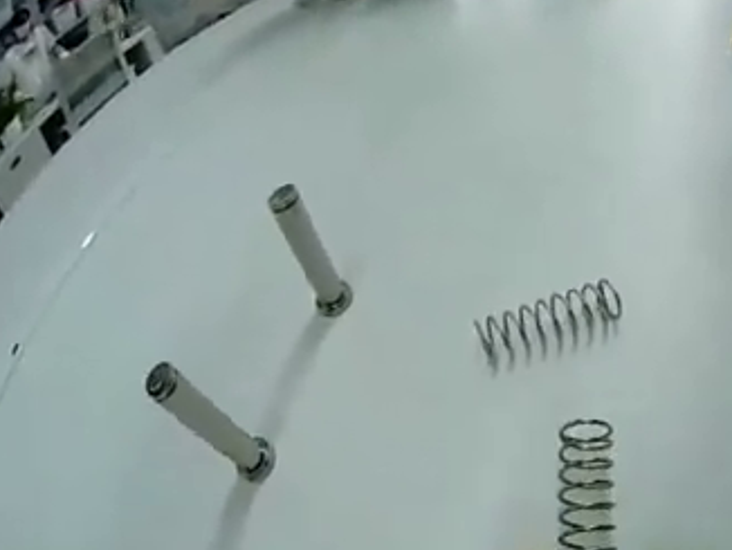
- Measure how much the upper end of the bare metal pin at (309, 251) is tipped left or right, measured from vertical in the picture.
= 27° left
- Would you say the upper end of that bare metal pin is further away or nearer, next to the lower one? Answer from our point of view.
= Nearer
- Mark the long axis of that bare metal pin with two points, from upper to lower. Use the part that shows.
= (279, 189) and (341, 312)
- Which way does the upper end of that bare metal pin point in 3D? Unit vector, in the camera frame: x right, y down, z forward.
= (-0.31, -0.66, -0.68)
